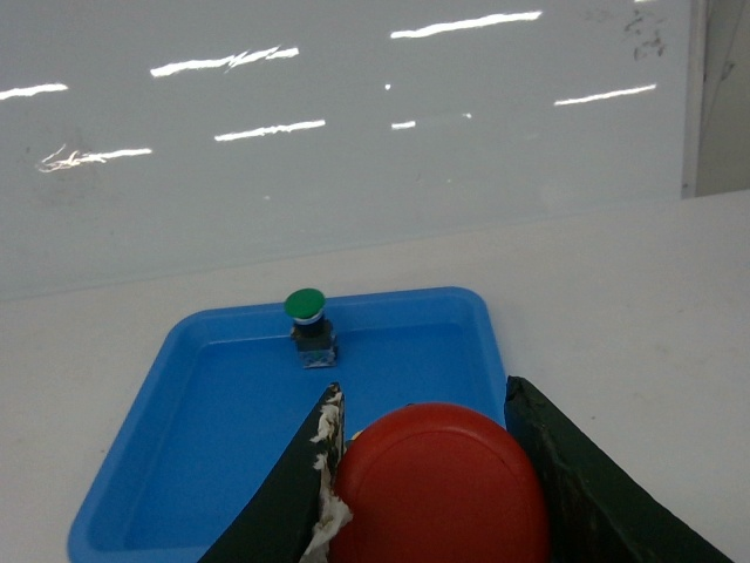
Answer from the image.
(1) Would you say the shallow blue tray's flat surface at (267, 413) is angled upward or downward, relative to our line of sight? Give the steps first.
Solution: Normal (right, down, forward): x=-0.13, y=-0.79, z=-0.60
Result: Up
